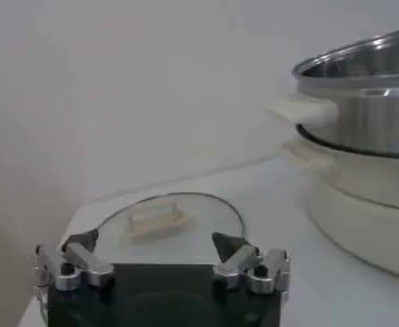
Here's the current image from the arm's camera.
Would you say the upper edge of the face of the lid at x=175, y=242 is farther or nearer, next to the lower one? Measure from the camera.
Farther.
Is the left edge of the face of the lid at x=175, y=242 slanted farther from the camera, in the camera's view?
Yes.
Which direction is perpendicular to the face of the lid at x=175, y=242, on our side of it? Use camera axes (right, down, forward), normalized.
x=-0.22, y=-0.88, z=-0.41
